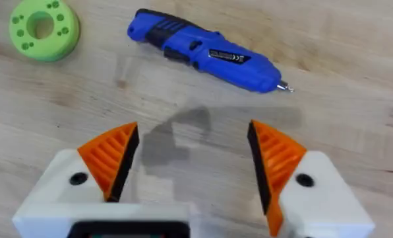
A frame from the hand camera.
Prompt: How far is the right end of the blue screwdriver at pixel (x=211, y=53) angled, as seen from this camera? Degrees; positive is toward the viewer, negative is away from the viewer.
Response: 7

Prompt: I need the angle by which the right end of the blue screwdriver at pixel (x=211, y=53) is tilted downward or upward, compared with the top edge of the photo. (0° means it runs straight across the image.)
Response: Down by 24 deg

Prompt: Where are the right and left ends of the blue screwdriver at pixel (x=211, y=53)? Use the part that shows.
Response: (x=292, y=89) and (x=131, y=17)

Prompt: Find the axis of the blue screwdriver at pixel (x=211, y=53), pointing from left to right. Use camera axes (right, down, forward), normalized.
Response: [0.90, 0.43, -0.06]

